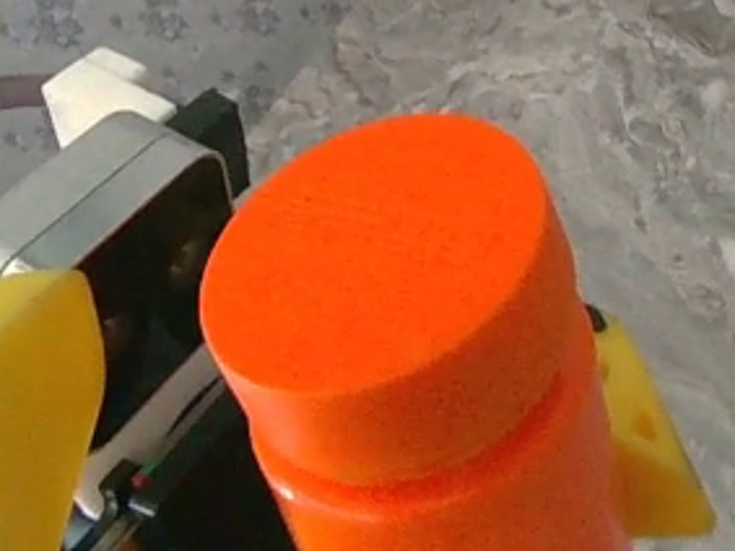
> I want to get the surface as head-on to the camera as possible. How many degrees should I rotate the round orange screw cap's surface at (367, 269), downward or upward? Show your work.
Normal (right, down, forward): (-0.31, -0.66, -0.69)
Result: turn it 44 deg downward
